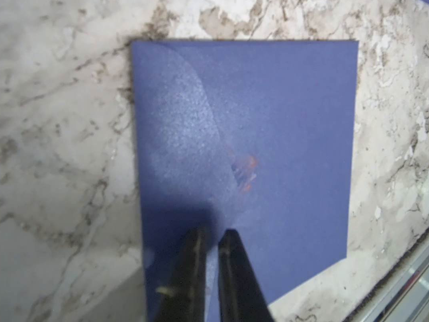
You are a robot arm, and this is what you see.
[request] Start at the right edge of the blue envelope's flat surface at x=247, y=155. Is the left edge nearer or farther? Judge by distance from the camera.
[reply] Nearer
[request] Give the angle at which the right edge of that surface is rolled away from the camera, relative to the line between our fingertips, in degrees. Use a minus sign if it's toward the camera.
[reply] 29
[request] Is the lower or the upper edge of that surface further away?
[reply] The lower edge
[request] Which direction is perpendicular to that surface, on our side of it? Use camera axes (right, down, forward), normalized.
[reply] [0.50, 0.32, -0.80]
